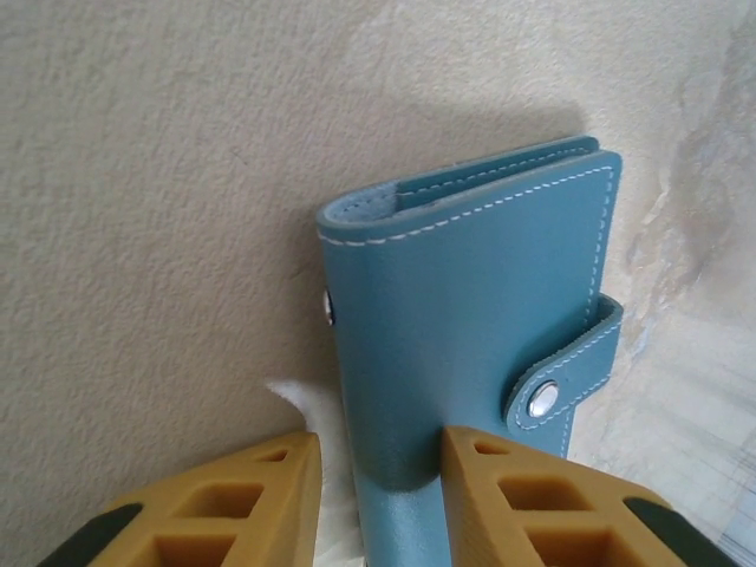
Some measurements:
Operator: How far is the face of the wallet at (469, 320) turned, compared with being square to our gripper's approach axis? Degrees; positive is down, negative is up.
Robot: -3
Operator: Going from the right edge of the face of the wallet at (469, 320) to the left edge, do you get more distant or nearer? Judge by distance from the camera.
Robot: nearer
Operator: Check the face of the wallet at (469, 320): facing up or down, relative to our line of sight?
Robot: down
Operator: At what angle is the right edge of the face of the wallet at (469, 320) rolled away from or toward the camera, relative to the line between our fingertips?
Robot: 38° away from the camera
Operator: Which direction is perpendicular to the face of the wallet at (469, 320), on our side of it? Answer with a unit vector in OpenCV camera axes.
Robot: x=0.61, y=0.32, z=-0.72
